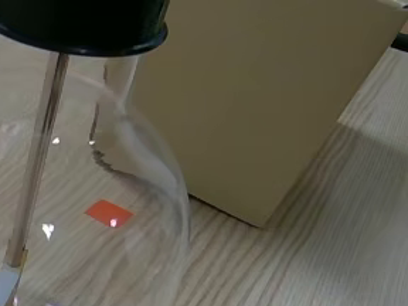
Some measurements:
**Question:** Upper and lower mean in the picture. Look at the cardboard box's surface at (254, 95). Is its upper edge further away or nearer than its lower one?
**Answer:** nearer

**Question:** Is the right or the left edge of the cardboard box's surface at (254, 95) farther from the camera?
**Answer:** the left edge

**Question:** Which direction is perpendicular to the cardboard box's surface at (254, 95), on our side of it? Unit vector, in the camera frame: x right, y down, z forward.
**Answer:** x=-0.27, y=0.32, z=-0.91

